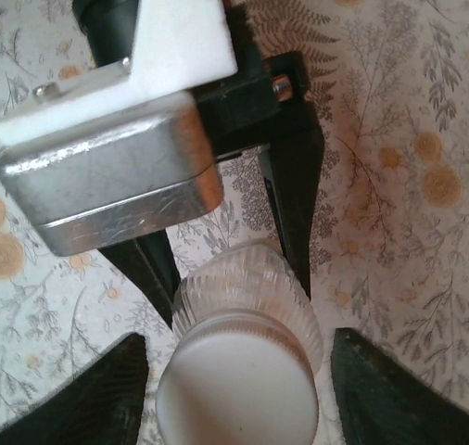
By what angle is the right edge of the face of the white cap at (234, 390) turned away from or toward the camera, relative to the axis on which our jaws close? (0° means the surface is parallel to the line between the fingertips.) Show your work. Normal (right, down, forward): (-0.04, 0.02, -1.00)
Line between the fingertips: (1.00, -0.02, -0.01)
Result: 2 degrees toward
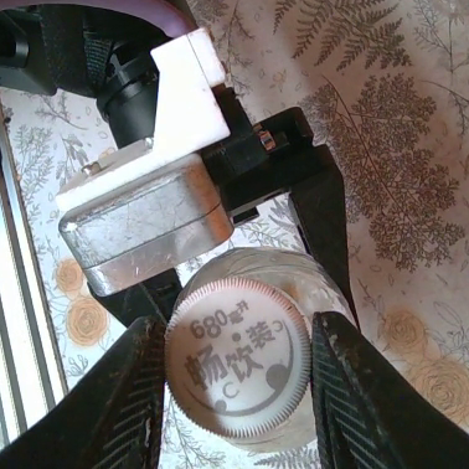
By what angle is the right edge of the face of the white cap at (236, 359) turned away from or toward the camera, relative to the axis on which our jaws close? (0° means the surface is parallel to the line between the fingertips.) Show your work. Normal (right, down, forward): (-0.10, -0.06, -0.99)
Line between the fingertips: (1.00, -0.02, 0.00)
Result: 6 degrees toward
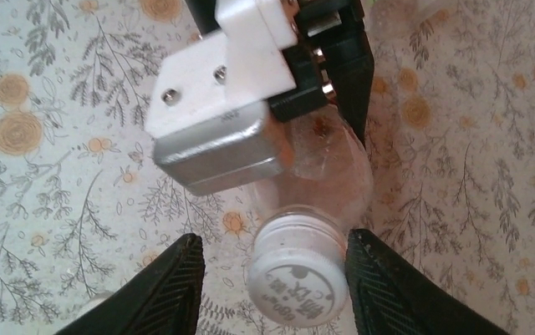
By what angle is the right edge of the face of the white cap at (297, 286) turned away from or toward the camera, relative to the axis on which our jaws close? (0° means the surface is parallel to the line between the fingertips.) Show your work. Normal (right, down, forward): (-0.12, 0.44, -0.89)
Line between the fingertips: (1.00, -0.02, -0.02)
Result: 6 degrees toward
